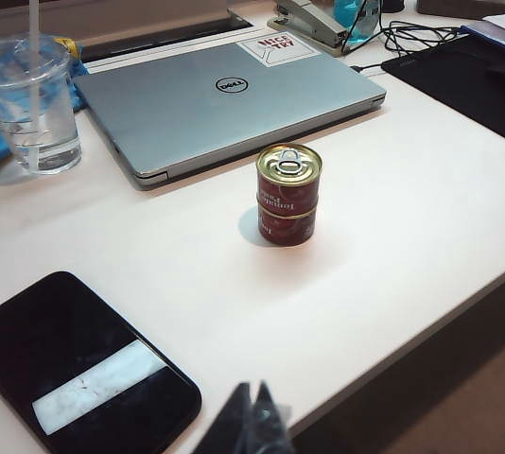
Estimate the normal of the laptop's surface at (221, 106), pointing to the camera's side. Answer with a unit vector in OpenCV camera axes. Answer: (-0.03, -0.70, -0.71)
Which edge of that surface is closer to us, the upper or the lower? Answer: lower
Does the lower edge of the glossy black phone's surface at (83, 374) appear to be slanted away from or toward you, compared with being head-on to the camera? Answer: toward
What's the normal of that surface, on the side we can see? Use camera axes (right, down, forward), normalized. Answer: (-0.02, -0.69, -0.72)
